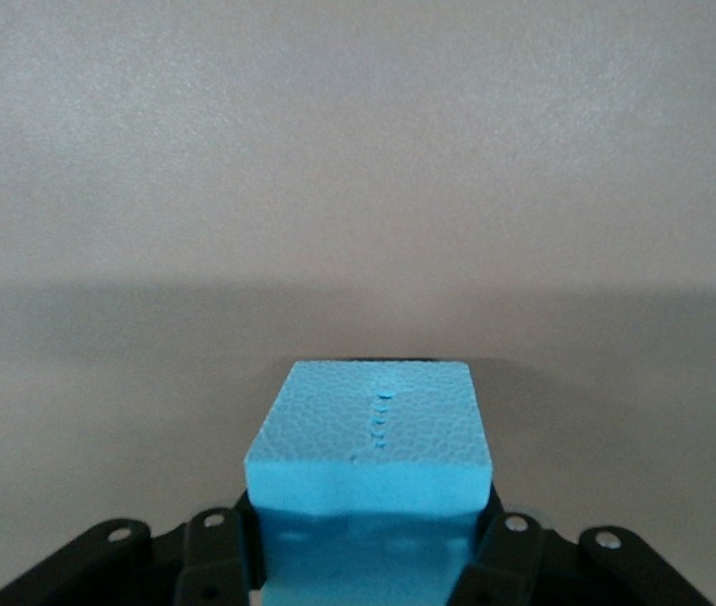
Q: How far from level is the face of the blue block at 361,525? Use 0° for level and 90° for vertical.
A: 6°
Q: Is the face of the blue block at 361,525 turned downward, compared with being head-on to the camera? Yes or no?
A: Yes
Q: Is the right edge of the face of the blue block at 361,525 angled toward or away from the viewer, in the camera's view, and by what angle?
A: Toward the viewer by 5°
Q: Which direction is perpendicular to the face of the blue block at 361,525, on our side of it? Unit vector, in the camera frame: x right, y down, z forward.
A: (-0.08, 0.29, -0.95)
